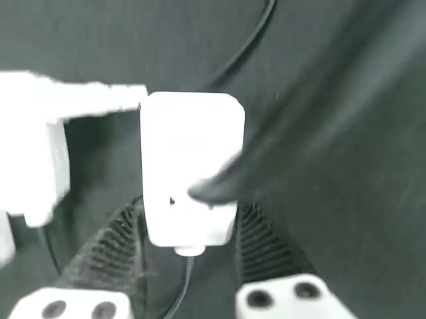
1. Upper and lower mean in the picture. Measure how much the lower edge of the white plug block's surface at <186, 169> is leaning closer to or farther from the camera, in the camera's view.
21 degrees farther
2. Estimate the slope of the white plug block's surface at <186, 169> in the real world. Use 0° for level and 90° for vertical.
13 degrees
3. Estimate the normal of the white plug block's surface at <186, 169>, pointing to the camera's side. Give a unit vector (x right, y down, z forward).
x=0.14, y=0.33, z=-0.93
